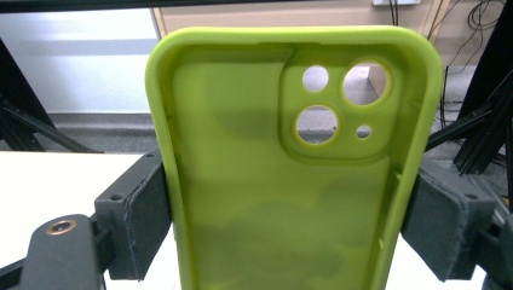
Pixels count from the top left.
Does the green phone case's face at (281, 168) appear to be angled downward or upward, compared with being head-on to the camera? downward
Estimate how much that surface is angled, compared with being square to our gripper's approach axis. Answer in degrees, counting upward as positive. -4
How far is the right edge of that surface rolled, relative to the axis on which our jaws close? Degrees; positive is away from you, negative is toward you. -3
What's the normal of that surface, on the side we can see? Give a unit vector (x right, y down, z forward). x=-0.04, y=0.37, z=-0.93
